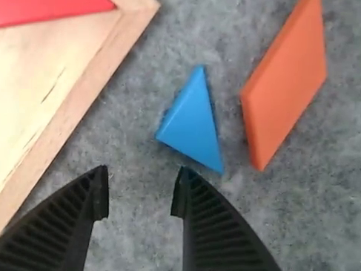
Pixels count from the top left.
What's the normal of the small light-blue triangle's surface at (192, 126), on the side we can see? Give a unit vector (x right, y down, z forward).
x=0.19, y=0.30, z=-0.93

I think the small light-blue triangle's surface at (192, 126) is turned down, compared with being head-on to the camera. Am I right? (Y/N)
Y

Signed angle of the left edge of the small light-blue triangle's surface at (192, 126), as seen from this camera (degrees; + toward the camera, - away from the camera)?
14

